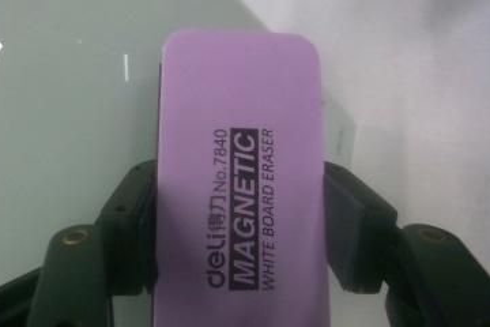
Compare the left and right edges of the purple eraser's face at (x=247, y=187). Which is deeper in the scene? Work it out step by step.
Normal (right, down, forward): [0.19, -0.17, -0.97]
Result: Right.
